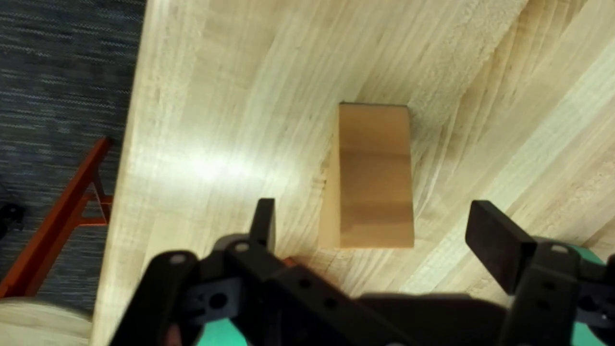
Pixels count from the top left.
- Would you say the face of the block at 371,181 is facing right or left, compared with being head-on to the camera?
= right
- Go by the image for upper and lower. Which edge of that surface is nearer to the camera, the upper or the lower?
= lower
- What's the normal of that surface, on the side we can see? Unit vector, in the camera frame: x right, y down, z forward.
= x=0.09, y=-0.17, z=-0.98
